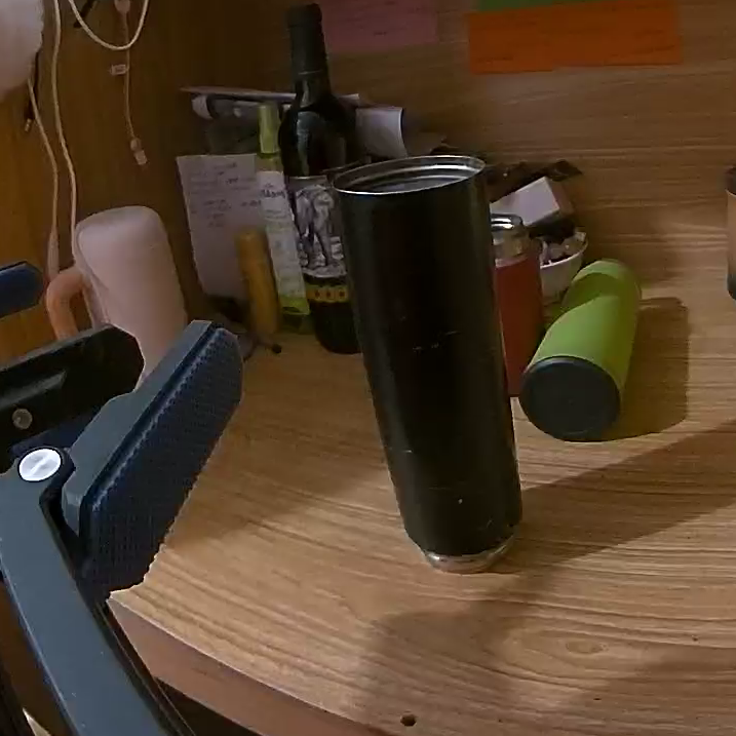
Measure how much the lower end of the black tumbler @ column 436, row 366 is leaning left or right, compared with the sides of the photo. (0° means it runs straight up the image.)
right by 10°
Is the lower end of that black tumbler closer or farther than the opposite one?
farther
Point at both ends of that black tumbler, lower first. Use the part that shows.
column 475, row 570 and column 405, row 158
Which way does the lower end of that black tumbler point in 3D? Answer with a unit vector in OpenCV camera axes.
[0.17, 0.86, 0.48]
